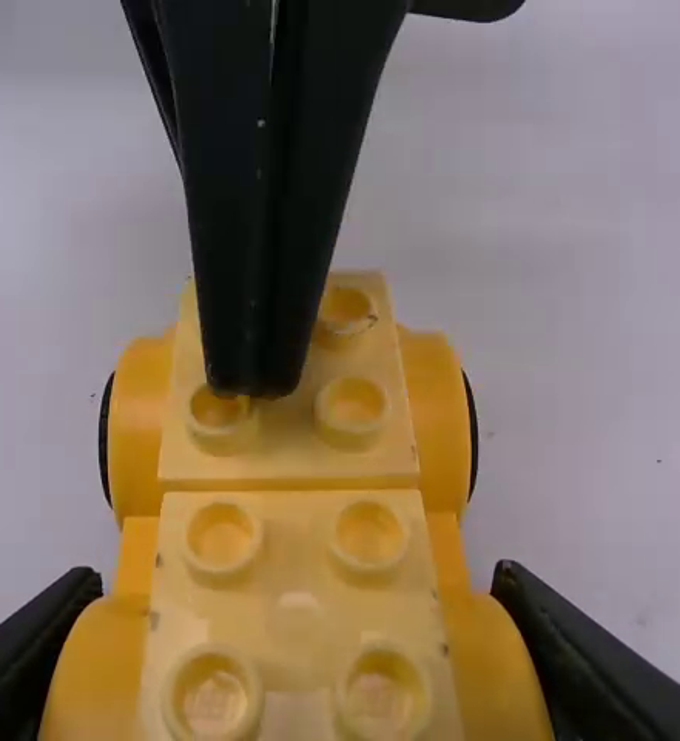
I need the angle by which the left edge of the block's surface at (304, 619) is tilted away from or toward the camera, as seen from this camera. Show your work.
Normal (right, down, forward): (0.08, -0.59, -0.80)
Result: 2° toward the camera.

